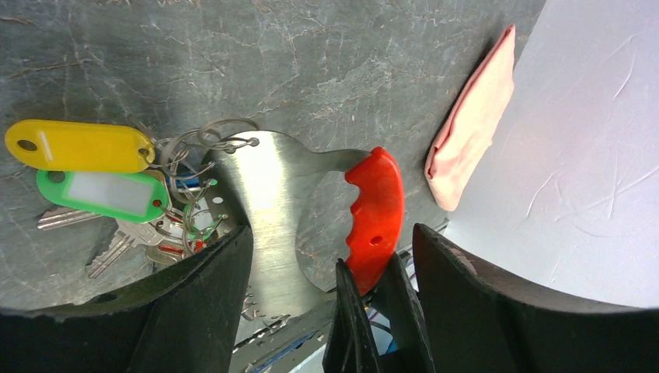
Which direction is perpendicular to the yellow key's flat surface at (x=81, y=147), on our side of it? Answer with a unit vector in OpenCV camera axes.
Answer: [0.23, 0.50, -0.84]
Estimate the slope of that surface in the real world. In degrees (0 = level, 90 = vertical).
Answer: 35 deg
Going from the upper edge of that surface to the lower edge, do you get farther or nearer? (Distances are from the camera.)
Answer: farther
